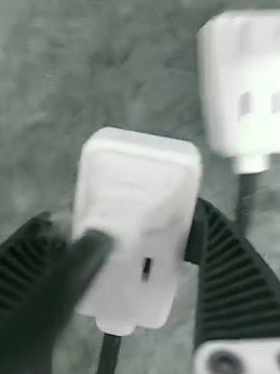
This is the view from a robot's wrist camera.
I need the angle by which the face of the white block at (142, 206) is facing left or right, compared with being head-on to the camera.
Left by 5 degrees.
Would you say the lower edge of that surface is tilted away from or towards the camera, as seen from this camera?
Away from the camera.
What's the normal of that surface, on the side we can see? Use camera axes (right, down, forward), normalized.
x=-0.09, y=0.29, z=-0.95
